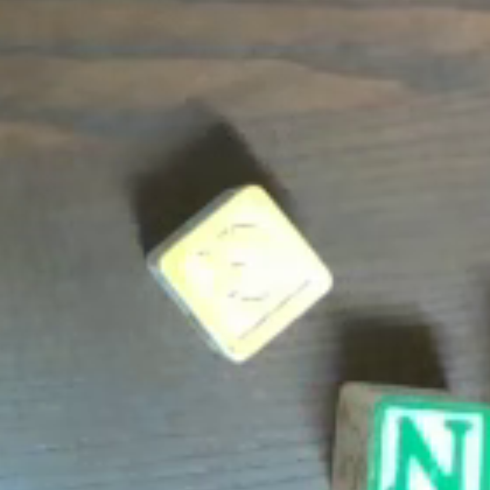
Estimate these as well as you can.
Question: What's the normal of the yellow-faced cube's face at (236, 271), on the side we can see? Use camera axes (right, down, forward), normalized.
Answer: x=0.18, y=-0.02, z=-0.98

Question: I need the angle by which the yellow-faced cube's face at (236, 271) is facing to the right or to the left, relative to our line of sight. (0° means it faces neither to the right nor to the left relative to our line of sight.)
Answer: 10° right.

